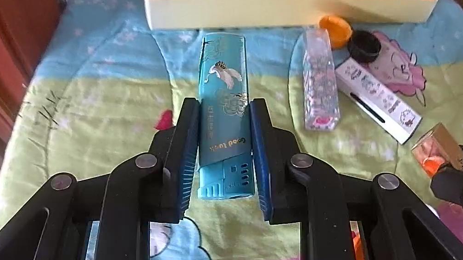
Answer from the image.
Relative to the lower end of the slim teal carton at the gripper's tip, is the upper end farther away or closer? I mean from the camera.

Farther away

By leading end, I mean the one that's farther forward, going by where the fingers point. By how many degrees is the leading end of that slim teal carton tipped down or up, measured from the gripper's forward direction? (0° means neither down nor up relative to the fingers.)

Up by 37°

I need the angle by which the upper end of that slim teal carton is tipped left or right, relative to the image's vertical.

Left by 2°

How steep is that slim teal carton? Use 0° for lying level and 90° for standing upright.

10°

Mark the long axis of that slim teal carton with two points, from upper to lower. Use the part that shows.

(221, 32) and (227, 199)

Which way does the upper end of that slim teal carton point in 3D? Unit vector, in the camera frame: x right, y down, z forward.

(-0.05, -0.95, 0.30)

